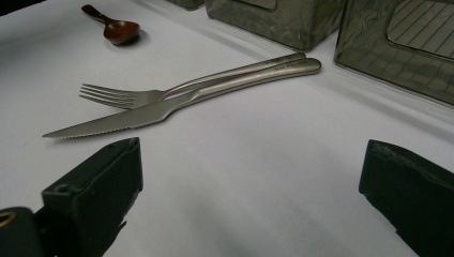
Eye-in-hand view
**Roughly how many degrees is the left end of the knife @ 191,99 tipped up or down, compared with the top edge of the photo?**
Down by 17°.

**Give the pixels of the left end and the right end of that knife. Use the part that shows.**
46,144 and 319,59

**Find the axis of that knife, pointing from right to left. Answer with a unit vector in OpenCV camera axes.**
(-0.95, 0.31, -0.08)

